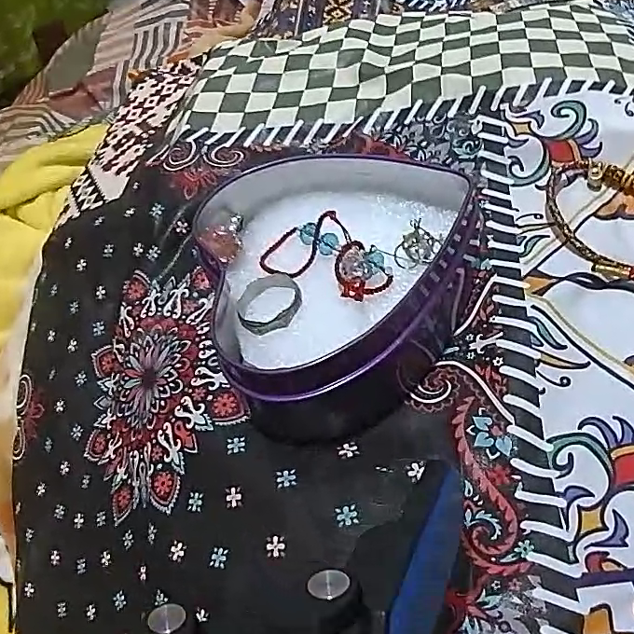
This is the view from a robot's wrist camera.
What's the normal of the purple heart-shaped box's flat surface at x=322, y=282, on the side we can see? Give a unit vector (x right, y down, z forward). x=-0.29, y=-0.64, z=-0.71
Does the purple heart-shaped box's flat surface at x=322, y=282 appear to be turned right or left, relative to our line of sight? left
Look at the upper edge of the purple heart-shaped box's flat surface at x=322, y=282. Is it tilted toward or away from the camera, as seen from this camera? away
